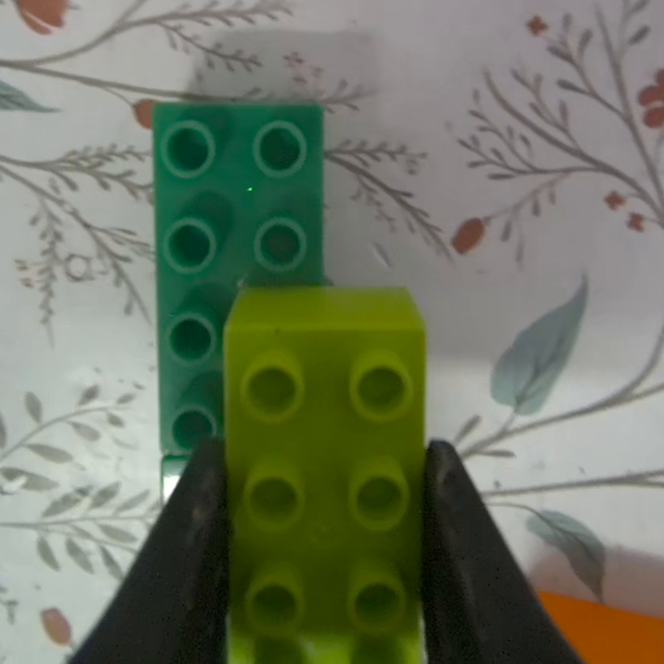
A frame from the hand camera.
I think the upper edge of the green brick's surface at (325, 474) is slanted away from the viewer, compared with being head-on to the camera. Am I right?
No.

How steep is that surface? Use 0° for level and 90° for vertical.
2°.

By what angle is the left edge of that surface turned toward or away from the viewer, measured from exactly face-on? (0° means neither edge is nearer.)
0°.

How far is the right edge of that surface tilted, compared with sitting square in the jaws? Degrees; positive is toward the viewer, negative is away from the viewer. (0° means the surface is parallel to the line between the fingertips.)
-1

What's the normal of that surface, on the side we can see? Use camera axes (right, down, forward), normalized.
x=0.02, y=0.34, z=-0.94

